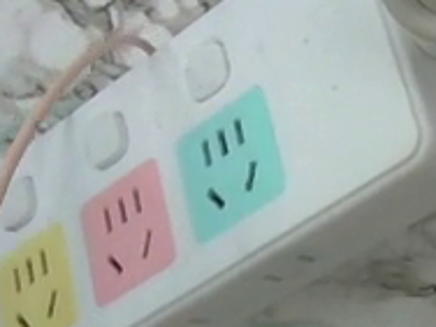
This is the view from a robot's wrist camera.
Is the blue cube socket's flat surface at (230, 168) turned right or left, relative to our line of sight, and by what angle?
47 degrees left.
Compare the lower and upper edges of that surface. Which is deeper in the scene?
Upper.
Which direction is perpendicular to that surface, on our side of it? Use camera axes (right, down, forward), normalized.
x=-0.73, y=-0.16, z=-0.66
